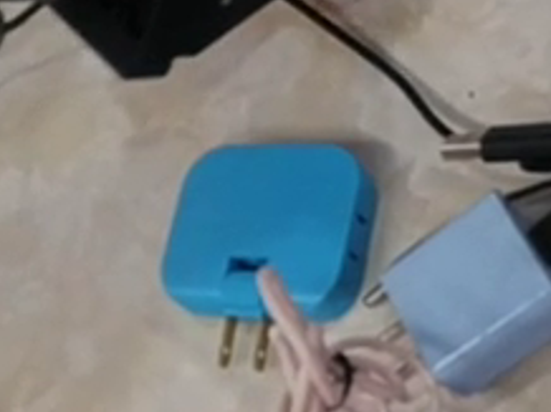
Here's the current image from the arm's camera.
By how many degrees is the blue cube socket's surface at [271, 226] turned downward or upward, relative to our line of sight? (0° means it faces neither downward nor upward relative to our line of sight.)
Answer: Up by 26 degrees.
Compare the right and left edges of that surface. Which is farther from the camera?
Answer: Left.
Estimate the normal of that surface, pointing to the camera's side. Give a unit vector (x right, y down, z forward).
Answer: [-0.45, -0.41, -0.80]
